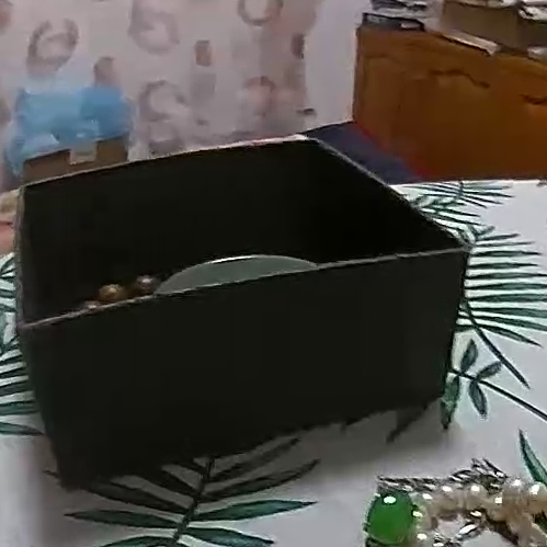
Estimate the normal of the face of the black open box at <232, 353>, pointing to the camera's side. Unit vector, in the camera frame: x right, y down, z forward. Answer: (0.32, 0.44, -0.84)
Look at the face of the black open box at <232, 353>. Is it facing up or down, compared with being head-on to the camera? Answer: down
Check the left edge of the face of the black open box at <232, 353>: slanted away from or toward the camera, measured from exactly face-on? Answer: toward
